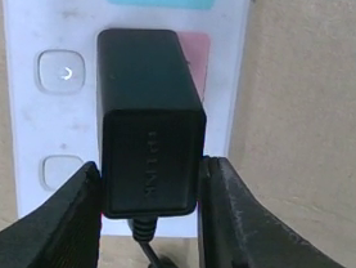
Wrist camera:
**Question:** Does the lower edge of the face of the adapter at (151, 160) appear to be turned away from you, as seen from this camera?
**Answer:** Yep

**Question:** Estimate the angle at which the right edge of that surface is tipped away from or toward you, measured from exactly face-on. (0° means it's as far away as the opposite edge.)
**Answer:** Away by 8°

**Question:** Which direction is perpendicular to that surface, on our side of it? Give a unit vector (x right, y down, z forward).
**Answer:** x=0.15, y=0.54, z=-0.83

